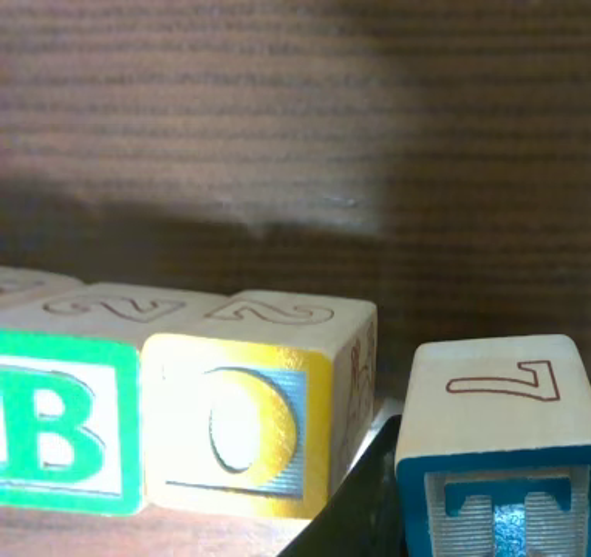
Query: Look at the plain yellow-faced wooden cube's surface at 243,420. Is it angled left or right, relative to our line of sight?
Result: Left.
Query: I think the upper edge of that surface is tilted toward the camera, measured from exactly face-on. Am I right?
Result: Yes.
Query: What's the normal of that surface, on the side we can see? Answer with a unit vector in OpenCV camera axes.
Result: [-0.34, 0.19, -0.92]
